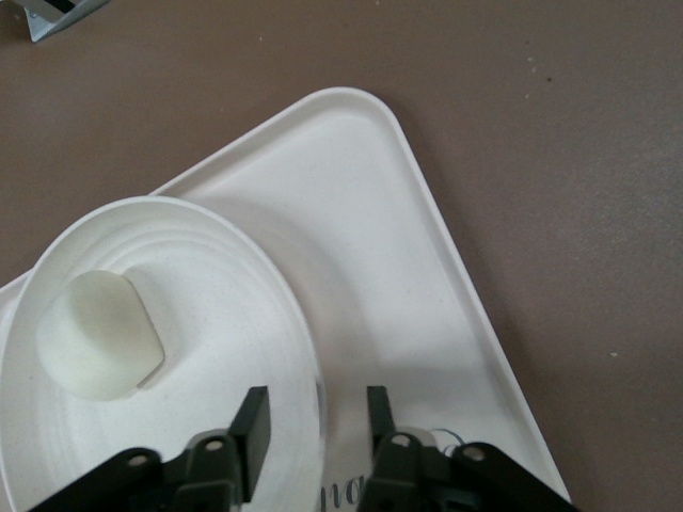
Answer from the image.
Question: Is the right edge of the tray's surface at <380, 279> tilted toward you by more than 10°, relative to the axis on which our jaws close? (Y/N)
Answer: Y

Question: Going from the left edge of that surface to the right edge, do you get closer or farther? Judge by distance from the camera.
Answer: Closer

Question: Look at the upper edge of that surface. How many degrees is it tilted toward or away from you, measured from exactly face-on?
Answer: Away from me by 1°

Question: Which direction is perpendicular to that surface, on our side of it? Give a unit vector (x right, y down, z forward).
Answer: (-0.36, -0.07, -0.93)

